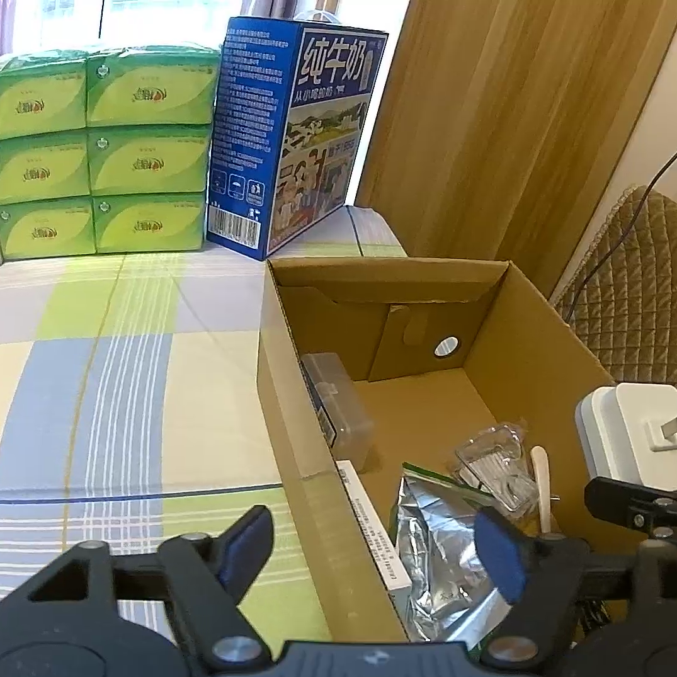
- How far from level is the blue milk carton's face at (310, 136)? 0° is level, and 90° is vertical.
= 89°
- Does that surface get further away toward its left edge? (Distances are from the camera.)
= no
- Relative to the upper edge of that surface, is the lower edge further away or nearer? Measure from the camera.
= further away
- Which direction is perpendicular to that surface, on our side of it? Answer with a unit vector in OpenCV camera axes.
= [0.88, 0.41, -0.24]
